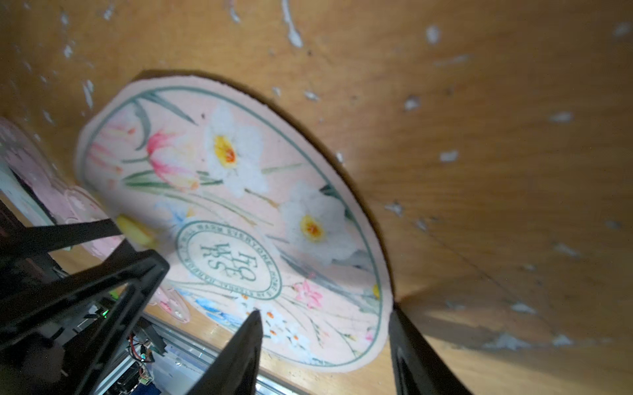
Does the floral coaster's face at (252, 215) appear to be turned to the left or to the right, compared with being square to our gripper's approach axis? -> Left.
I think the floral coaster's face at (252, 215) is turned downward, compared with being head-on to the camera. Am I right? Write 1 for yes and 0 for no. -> 1
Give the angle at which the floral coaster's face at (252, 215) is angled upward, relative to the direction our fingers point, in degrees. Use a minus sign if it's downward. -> -5
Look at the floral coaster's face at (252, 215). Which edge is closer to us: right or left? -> Right.
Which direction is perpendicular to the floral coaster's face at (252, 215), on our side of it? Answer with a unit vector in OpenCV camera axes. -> (-0.41, 0.48, -0.77)
